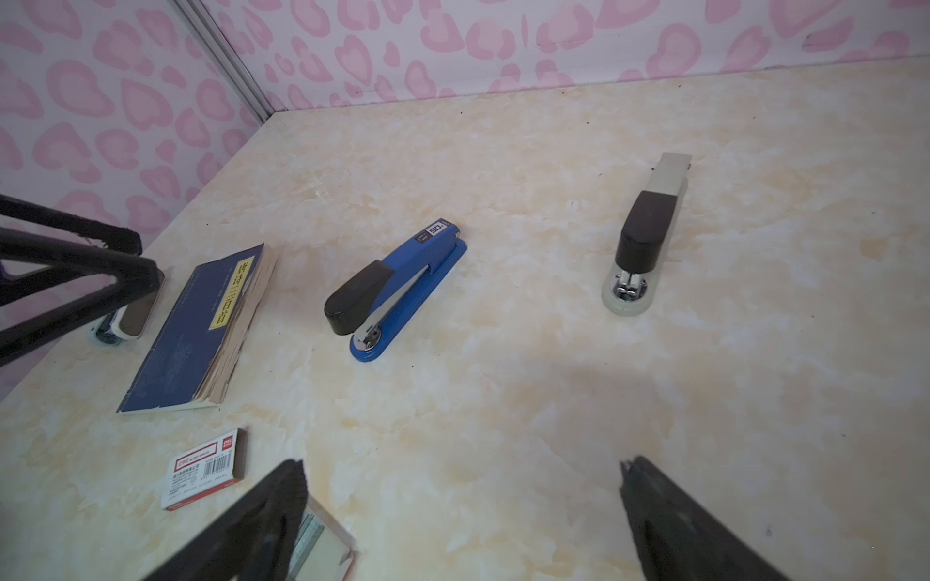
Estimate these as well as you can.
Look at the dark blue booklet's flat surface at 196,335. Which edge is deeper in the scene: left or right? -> the left edge
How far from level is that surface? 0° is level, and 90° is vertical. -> 4 degrees
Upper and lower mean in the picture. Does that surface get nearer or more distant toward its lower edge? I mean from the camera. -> nearer
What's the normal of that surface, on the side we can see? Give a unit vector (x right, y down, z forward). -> (-0.31, -0.52, -0.79)
